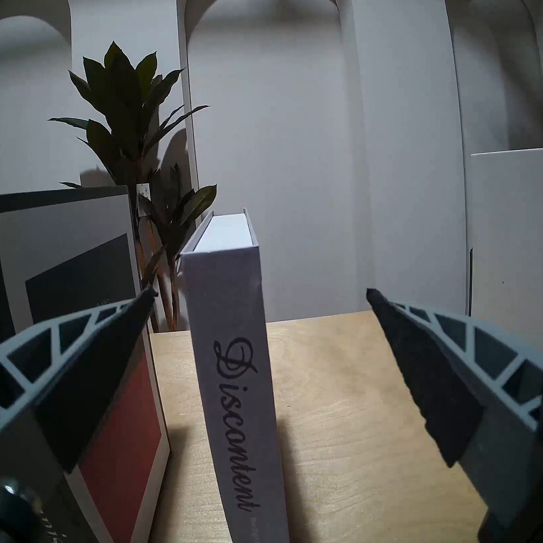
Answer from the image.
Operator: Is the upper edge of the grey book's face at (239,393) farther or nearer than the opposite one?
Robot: Nearer
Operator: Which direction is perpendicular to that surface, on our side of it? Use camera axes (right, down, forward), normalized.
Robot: (0.07, 0.28, -0.96)
